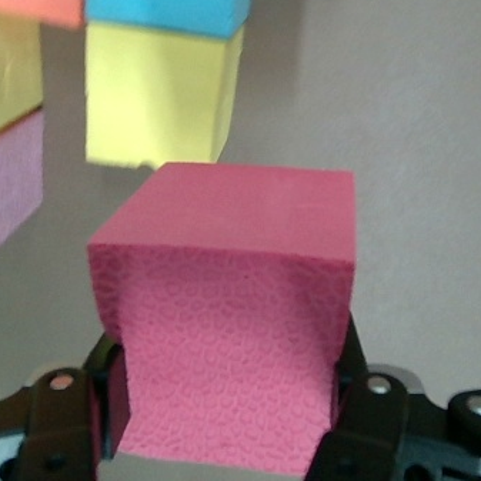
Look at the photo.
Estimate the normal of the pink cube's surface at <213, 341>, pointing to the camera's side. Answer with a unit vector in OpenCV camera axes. (-0.16, 0.47, -0.87)
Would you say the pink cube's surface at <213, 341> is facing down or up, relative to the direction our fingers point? Down.
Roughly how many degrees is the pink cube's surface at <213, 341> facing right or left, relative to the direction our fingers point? Left by 7 degrees.
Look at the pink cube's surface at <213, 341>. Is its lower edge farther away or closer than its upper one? Farther away.
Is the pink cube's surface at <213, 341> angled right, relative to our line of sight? No.
